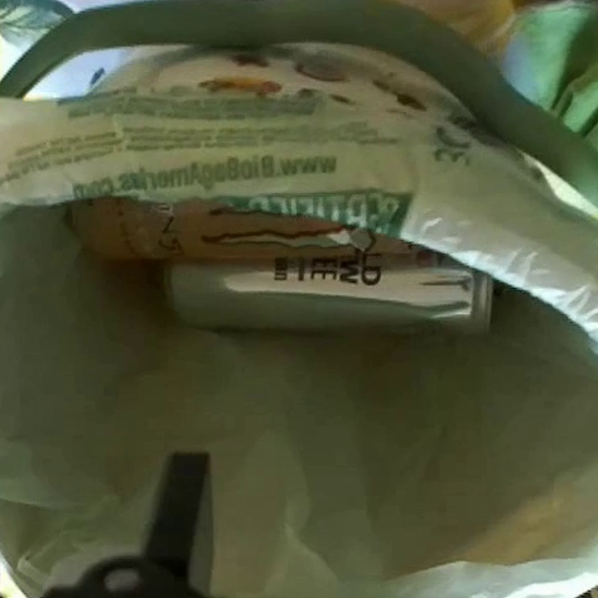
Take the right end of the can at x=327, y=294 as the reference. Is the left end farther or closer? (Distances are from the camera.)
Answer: Farther.
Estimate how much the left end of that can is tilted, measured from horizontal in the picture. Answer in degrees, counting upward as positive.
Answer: -1
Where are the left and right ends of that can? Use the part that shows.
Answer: x=165, y=297 and x=491, y=291
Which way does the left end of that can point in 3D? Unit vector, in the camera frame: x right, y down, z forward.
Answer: (-0.96, 0.02, 0.27)
